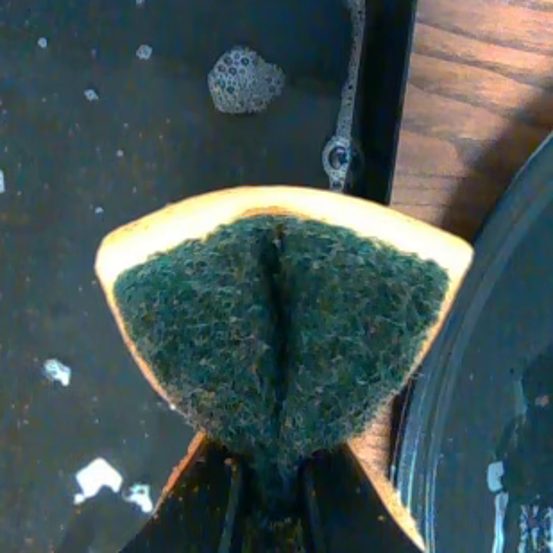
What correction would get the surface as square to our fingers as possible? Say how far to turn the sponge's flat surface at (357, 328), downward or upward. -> Turn it downward by 36°
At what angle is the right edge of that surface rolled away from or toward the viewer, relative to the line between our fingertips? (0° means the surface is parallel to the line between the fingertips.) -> Toward the viewer by 1°
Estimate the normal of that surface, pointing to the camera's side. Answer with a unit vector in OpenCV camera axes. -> (-0.01, -0.10, -0.99)
